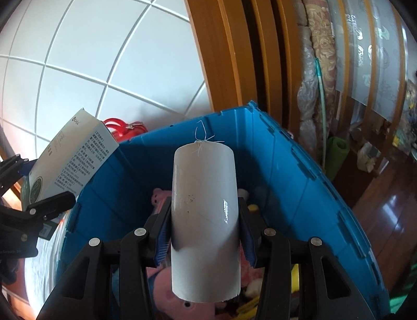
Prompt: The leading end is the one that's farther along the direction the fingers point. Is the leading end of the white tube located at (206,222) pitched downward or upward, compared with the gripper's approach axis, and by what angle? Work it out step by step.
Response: Ends: upper (205,141); lower (206,302)
Axis, lower to upper (right, down, forward): (-0.02, -0.92, 0.39)
Fingers: (-0.02, -0.26, 0.96)
Result: Up by 52°.

